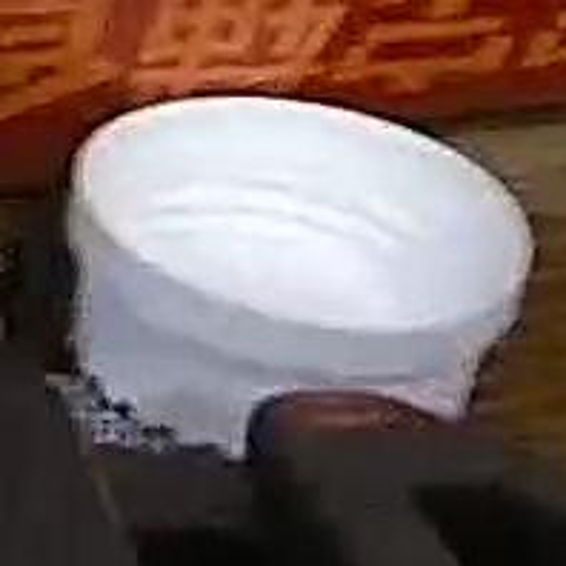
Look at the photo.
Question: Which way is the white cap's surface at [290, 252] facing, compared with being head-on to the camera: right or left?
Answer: Right

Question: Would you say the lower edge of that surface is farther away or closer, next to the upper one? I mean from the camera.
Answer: Closer

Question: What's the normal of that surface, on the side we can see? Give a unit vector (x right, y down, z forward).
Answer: (0.21, -0.78, -0.59)

